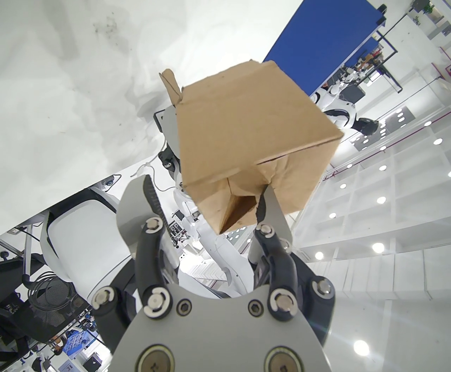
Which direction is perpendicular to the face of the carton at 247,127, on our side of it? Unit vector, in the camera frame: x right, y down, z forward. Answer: (-0.19, -0.47, -0.86)
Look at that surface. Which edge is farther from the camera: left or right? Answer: left
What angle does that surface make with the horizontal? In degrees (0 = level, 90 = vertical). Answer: 63 degrees
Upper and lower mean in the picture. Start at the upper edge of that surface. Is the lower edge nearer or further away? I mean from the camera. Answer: nearer
